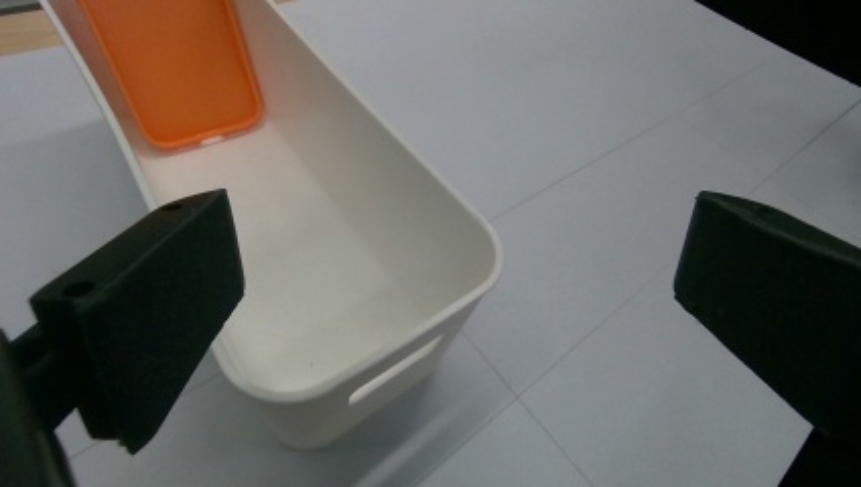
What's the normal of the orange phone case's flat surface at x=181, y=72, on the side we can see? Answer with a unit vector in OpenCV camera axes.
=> (0.56, 0.37, -0.74)
